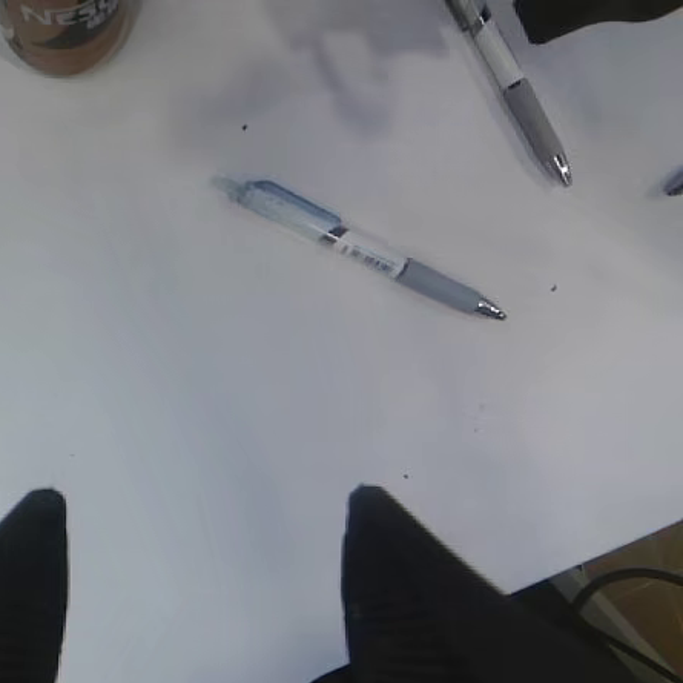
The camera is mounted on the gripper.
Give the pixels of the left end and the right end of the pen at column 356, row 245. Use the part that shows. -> column 217, row 173 and column 503, row 321
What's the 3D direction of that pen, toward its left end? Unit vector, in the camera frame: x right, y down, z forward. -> [-0.87, -0.45, -0.21]
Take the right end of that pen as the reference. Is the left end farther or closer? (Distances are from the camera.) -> Closer
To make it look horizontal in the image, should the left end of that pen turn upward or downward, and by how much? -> Turn it 27 deg down
